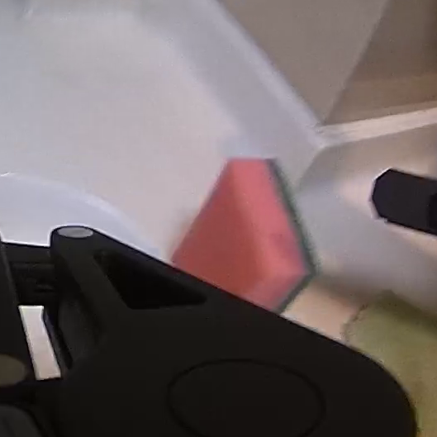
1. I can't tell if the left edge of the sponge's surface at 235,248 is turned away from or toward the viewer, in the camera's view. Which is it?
away
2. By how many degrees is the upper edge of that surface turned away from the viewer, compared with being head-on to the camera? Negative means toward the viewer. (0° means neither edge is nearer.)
-6
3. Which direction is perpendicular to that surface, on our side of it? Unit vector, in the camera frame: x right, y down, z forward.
[-0.77, 0.05, -0.64]
